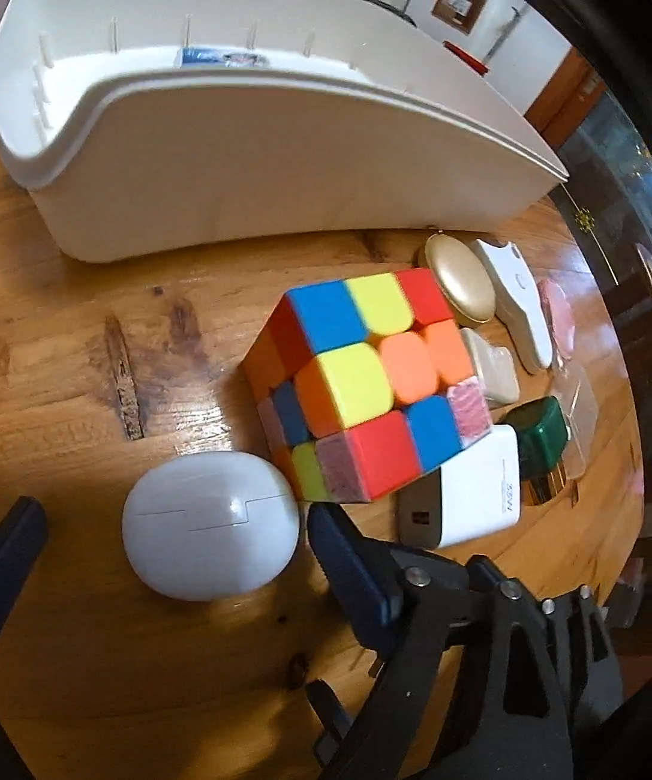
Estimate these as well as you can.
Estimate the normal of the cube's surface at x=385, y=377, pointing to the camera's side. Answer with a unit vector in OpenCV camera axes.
(0.43, -0.26, -0.86)
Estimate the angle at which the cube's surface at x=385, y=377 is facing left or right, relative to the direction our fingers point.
Right by 2 degrees
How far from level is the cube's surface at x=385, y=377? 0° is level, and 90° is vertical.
1 degree
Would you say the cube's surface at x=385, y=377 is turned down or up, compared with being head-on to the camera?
Up
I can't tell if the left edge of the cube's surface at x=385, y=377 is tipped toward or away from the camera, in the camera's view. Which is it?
Toward
